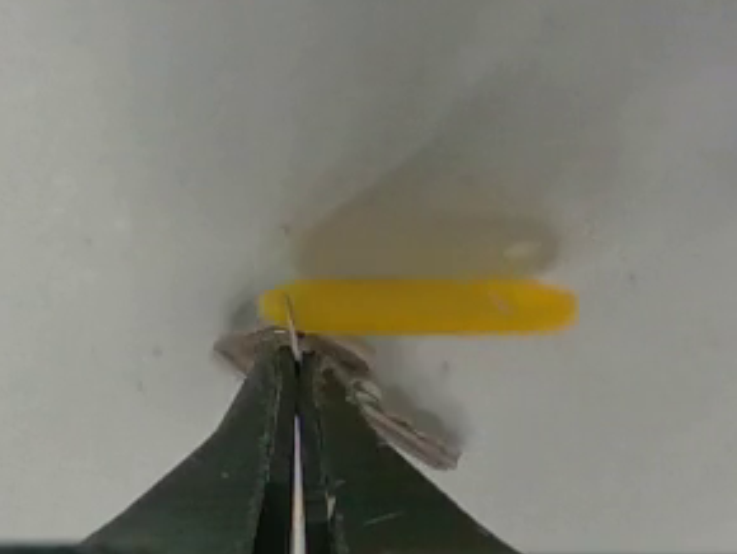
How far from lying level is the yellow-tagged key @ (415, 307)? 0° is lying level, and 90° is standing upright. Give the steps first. Ends: right (575, 306); left (260, 308)
Axis, left to right (right, down, forward): x=0.99, y=0.00, z=0.10
Up: x=0.07, y=0.57, z=-0.82
Result: 1 deg.
